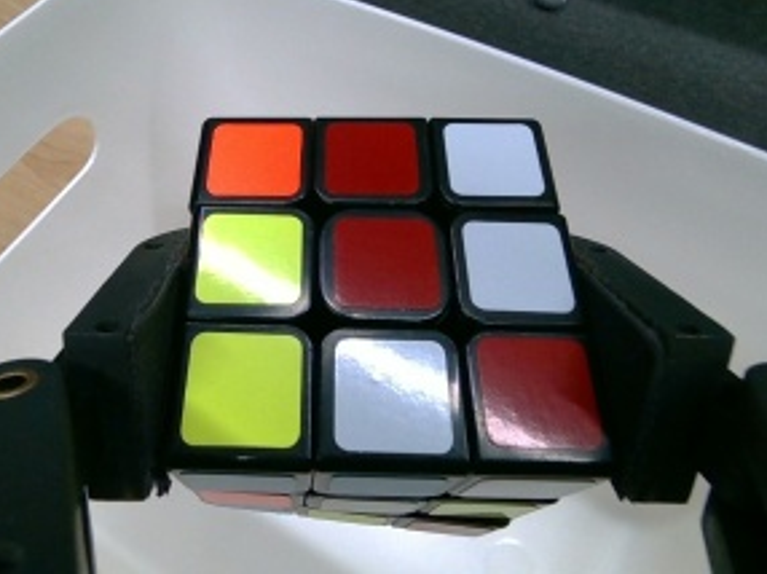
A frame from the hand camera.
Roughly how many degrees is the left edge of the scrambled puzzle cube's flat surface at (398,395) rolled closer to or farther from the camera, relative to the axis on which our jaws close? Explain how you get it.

Normal (right, down, forward): (0.09, -0.44, -0.89)
Line between the fingertips: (0.99, 0.00, 0.11)
Result: 1° farther from the camera

